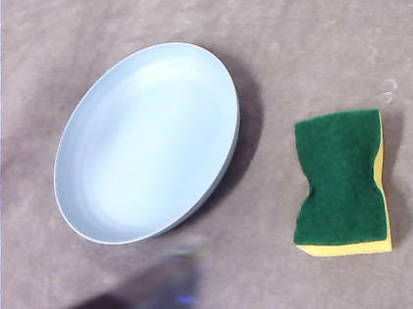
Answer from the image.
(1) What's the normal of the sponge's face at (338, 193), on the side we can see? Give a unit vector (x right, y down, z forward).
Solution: x=-0.50, y=-0.37, z=-0.79
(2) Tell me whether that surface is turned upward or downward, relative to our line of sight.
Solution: Up
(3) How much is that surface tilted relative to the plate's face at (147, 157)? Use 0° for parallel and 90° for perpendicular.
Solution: 4 degrees
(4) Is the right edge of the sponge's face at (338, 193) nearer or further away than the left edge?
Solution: Nearer
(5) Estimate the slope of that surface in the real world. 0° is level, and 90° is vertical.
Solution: 4 degrees
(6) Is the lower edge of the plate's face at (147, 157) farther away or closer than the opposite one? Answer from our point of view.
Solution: Closer
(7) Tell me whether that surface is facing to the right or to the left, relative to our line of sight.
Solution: Left
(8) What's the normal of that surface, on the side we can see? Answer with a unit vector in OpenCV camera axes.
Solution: x=-0.55, y=-0.36, z=-0.75
